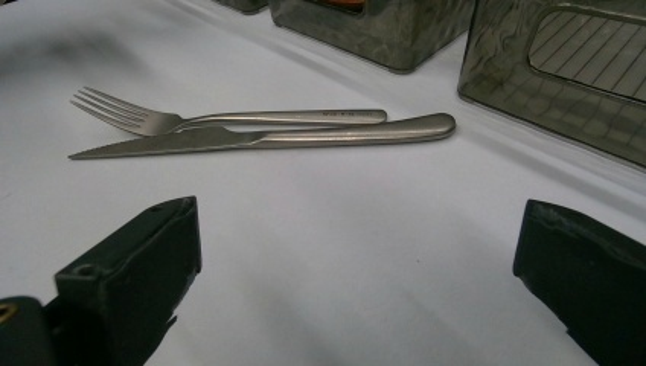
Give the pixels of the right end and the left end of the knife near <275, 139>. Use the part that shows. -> <454, 131> and <67, 149>
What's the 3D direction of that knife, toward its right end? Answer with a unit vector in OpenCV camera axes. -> x=0.99, y=-0.03, z=-0.12
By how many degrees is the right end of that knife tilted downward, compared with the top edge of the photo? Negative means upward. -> -3
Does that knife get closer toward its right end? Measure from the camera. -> yes
